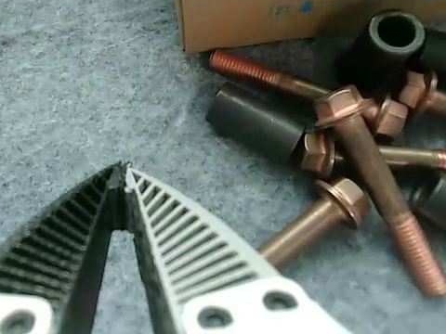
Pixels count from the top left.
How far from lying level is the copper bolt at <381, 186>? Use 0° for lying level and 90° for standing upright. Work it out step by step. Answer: Ends: lower <438, 295>; upper <331, 92>
Axis, upper to lower (right, down, forward): x=0.45, y=0.88, z=0.14
Up: x=0.05, y=-0.21, z=-0.98
Result: 18°.
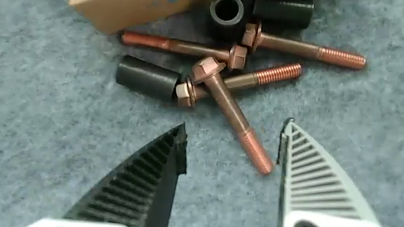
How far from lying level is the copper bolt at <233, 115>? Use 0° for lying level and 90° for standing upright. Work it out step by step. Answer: Ends: upper <201, 59>; lower <268, 173>
Axis, lower to upper (right, down, forward): x=-0.50, y=-0.82, z=-0.26
Up: x=-0.01, y=-0.04, z=-1.00
Result: 17°.
